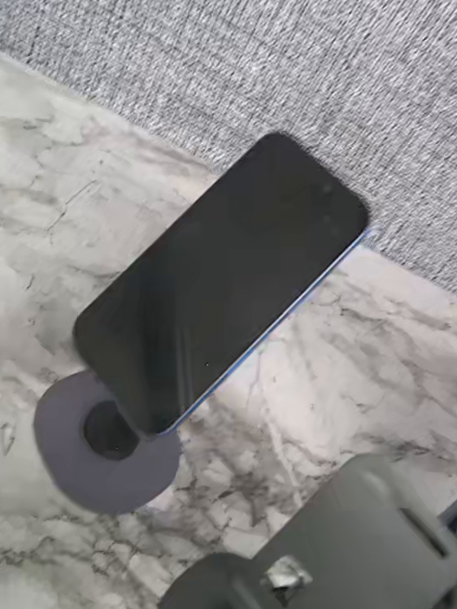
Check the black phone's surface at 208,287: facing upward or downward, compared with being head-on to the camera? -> upward
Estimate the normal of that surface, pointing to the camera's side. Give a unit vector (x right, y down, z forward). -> x=-0.12, y=-0.24, z=-0.96
